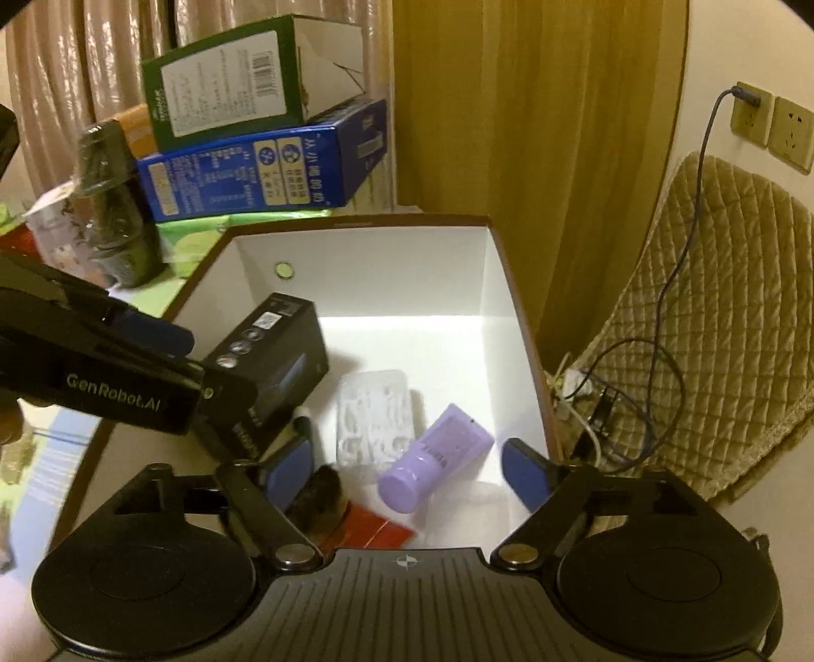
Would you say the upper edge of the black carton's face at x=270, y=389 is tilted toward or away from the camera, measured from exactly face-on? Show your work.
Normal (right, down, forward): x=0.90, y=0.25, z=-0.35
Result: Toward the camera
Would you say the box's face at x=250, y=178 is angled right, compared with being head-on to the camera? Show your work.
Normal (right, down, forward): x=-0.15, y=0.67, z=-0.73
Result: No
